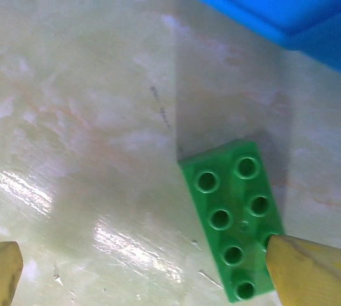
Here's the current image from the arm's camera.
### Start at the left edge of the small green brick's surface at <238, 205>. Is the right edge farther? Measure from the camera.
Yes

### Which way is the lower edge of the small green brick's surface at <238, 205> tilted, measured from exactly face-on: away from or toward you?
Away

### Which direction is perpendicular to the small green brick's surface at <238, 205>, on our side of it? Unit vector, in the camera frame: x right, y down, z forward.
[0.07, 0.08, -0.99]

